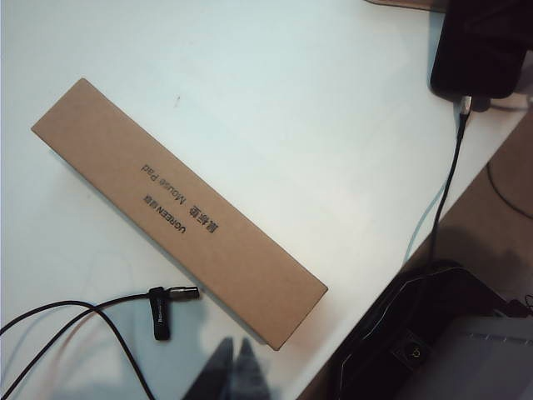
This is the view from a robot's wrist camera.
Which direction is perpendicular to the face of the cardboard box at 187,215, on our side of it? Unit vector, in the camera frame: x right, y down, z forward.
x=-0.02, y=-0.19, z=-0.98
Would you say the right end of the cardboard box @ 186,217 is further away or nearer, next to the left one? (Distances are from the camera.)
nearer
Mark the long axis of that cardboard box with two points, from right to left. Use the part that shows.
300,323 and 58,99
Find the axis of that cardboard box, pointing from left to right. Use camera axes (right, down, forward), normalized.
x=0.74, y=0.66, z=-0.14
